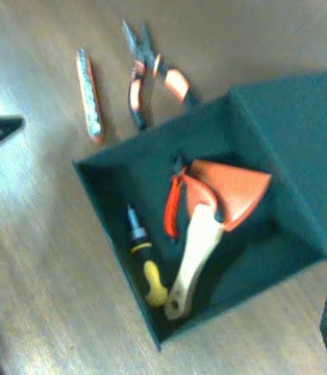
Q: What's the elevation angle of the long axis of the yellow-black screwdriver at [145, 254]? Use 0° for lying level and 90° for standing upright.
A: 13°
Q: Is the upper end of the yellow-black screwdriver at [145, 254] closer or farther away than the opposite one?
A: Farther away
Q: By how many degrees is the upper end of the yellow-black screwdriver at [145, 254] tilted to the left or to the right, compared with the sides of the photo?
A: To the left by 19°
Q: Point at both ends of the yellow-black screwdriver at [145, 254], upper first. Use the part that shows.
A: [128, 205] and [162, 305]
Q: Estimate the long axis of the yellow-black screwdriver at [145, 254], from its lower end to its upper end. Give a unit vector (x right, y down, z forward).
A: (-0.33, -0.83, 0.45)
